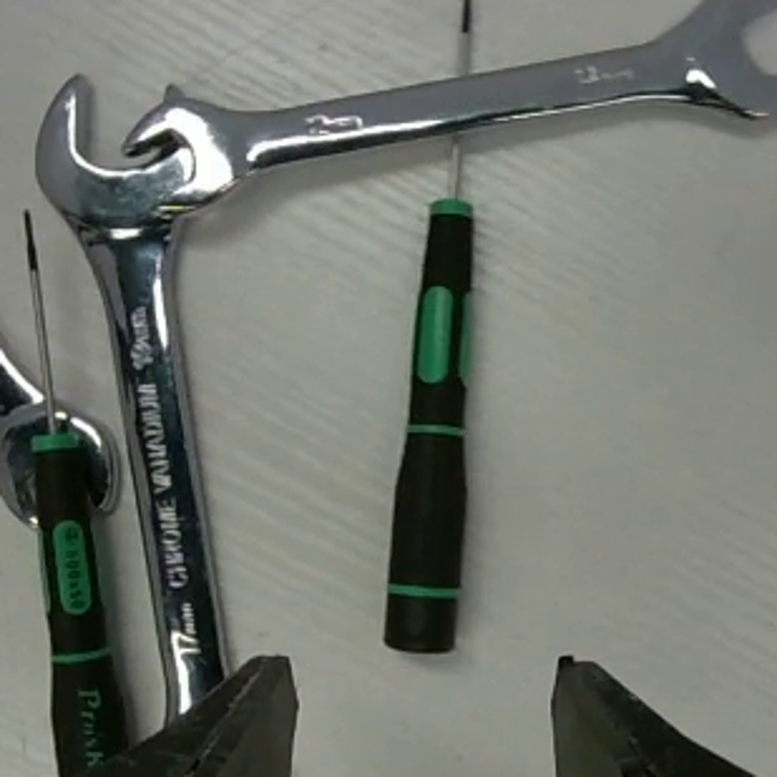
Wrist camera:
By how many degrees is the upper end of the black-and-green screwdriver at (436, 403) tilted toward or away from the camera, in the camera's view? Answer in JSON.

{"direction": "away", "degrees": 8}

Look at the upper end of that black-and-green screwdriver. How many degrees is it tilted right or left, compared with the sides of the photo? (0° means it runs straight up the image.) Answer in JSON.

{"direction": "right", "degrees": 4}

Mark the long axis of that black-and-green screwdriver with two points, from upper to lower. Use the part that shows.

(455, 137) and (418, 653)

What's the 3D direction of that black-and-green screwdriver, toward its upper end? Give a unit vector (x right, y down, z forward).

[0.07, -0.99, 0.13]

